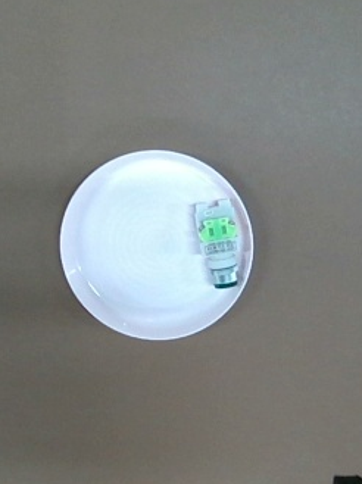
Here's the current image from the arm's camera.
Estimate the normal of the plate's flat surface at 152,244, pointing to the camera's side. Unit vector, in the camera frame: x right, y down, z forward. x=-0.01, y=0.18, z=-0.98
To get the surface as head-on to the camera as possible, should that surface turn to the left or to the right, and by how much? turn it 3° right
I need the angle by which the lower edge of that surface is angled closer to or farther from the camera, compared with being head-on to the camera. 11° farther
